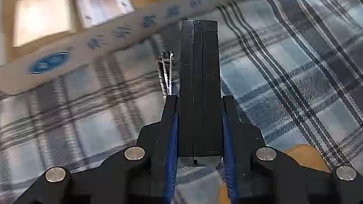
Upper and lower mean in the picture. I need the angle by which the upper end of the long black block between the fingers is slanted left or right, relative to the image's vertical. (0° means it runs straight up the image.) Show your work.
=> Ends: upper (202, 19); lower (198, 164)
Result: right by 1 deg
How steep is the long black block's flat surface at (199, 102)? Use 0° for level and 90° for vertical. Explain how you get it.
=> Normal (right, down, forward): (-0.08, -0.43, -0.90)
Up: (-0.01, -0.38, -0.92)
Result: 5 deg
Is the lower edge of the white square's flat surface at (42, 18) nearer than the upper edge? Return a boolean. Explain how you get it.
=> Normal (right, down, forward): (0.03, -0.35, -0.94)
Result: true
